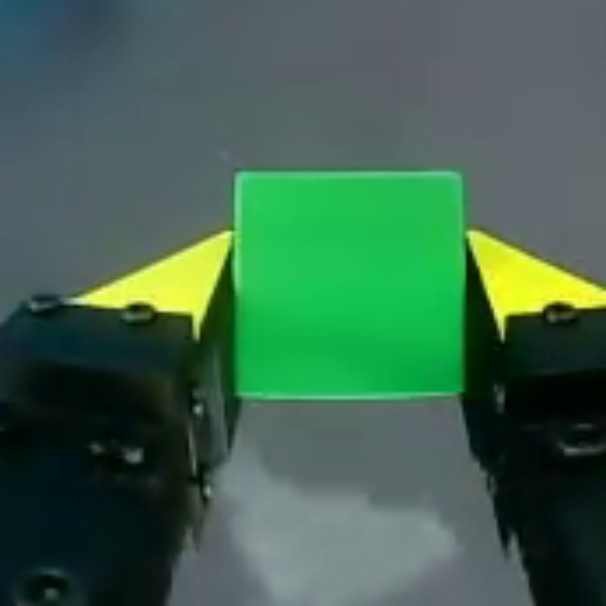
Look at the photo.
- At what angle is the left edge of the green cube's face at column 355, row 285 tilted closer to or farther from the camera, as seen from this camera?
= 1 deg farther
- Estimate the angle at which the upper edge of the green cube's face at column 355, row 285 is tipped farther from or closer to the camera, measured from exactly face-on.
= 0 deg
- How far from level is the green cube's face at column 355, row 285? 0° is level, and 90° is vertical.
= 5 deg
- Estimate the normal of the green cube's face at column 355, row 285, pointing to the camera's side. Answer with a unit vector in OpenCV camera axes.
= x=-0.08, y=0.02, z=-1.00
